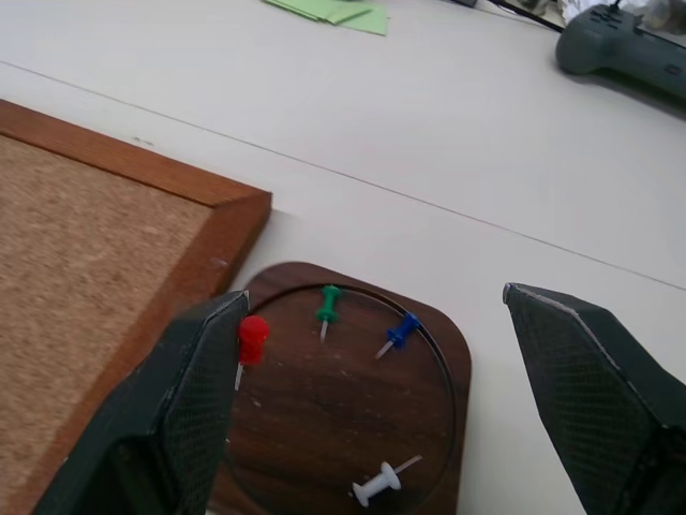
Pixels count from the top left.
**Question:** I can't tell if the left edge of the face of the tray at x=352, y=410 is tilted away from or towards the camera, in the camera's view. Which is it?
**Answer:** towards

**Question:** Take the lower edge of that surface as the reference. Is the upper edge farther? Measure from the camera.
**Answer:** yes

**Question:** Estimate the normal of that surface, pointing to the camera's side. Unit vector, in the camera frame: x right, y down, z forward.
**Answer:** (0.18, -0.59, -0.78)

